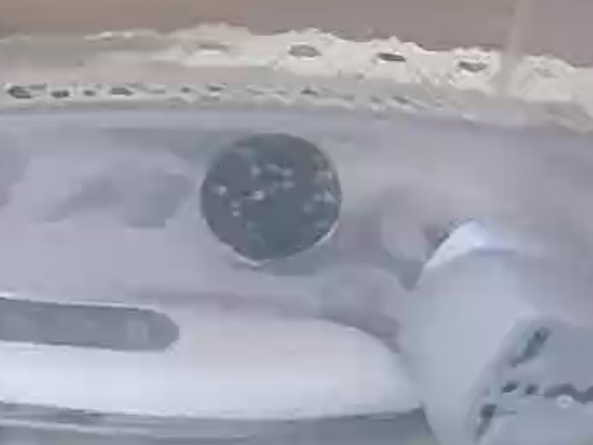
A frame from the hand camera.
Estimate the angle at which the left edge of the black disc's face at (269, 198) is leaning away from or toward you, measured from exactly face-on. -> toward me by 15°
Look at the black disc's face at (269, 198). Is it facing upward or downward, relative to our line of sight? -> downward
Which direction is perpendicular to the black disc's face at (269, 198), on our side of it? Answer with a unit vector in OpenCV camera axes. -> (0.24, 0.54, -0.81)
